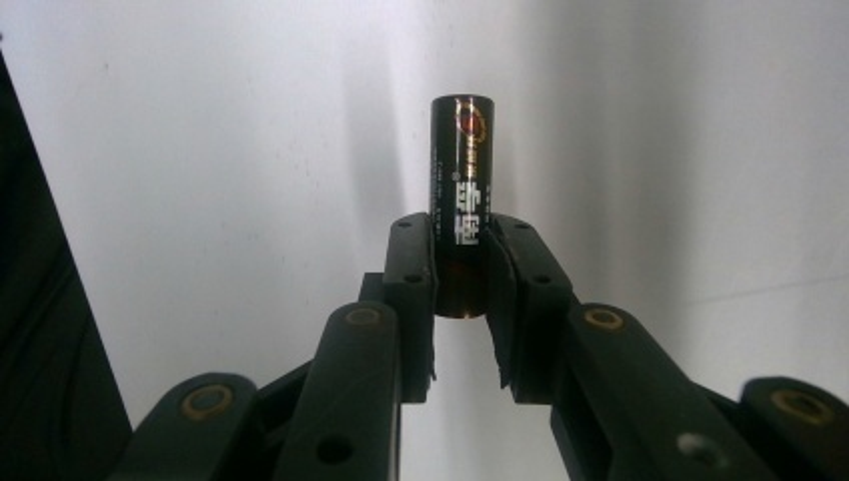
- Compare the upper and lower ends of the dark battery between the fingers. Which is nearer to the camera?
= upper
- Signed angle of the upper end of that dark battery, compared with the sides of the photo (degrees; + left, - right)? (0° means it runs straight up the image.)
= -2
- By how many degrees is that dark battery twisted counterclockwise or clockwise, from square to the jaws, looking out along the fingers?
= 0°
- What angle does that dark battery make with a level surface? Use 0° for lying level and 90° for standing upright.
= 3°
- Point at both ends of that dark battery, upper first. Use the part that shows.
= (x=466, y=95) and (x=458, y=317)
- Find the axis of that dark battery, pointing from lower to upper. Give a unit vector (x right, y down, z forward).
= x=0.01, y=-0.96, z=-0.27
